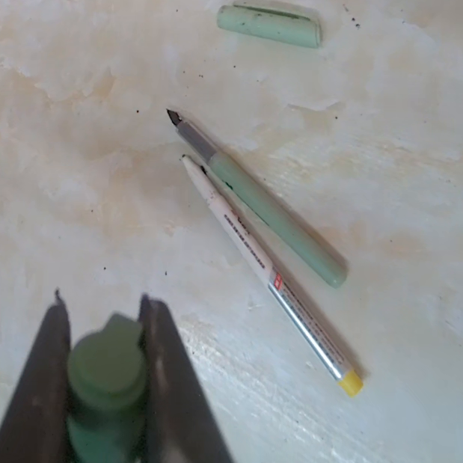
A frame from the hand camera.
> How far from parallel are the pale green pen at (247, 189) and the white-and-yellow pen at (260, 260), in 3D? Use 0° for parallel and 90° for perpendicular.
8°
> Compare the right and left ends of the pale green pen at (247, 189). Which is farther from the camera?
left
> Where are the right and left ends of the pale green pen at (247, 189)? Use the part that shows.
(343, 281) and (166, 111)
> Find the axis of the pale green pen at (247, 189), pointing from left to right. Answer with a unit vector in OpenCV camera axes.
(0.71, 0.68, -0.19)
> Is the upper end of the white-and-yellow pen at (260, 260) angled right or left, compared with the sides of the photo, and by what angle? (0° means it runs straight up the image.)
left by 37°
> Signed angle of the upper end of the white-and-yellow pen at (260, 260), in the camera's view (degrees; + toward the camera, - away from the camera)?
-7
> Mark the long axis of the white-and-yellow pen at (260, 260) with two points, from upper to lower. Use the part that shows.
(182, 155) and (358, 391)
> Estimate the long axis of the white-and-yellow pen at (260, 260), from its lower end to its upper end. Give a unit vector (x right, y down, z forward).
(-0.61, -0.77, 0.18)
